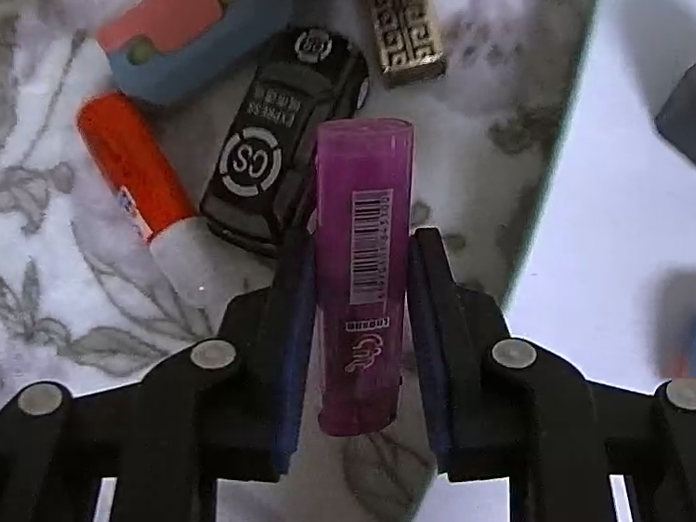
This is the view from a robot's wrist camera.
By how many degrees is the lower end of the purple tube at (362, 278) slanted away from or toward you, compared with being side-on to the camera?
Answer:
away from me by 26°
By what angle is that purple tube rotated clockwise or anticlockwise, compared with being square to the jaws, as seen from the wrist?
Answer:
0°
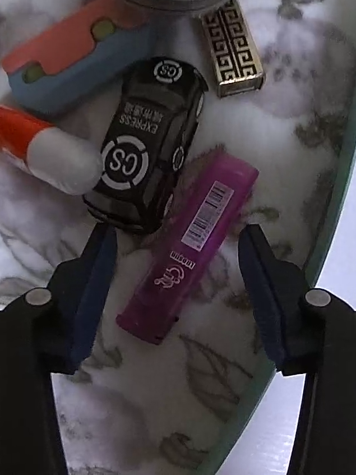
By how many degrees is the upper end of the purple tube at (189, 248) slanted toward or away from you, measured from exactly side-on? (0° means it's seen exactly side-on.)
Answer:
toward me by 4°
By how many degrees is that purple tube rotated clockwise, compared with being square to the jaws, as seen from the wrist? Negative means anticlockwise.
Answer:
32
